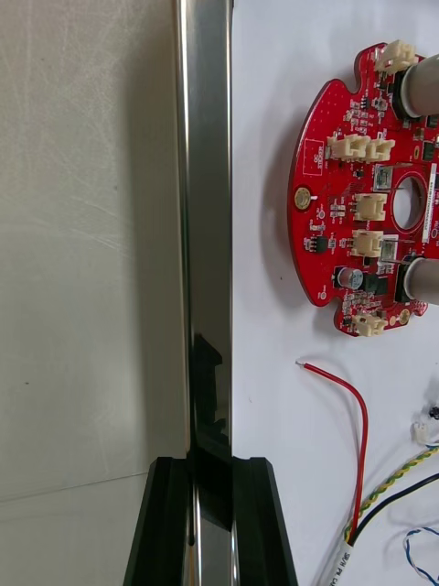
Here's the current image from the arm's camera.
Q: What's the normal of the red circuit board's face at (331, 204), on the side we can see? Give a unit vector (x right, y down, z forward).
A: (0.37, 0.20, -0.91)
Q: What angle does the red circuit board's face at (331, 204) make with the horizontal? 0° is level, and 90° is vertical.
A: 4 degrees
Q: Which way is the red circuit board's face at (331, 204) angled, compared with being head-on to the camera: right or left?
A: right
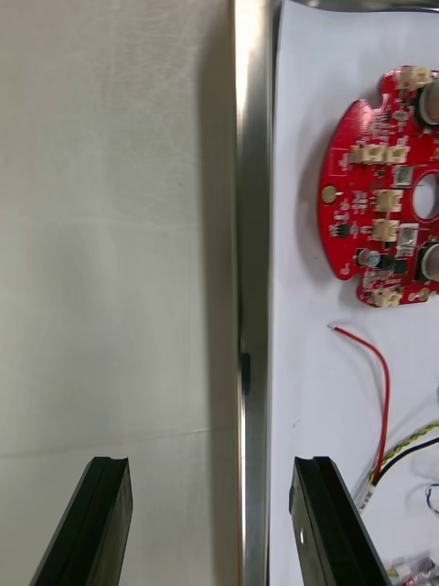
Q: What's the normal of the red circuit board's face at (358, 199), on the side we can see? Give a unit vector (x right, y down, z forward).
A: (0.17, 0.21, -0.96)
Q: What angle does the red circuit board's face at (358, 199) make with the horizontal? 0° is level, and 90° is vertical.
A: 4 degrees
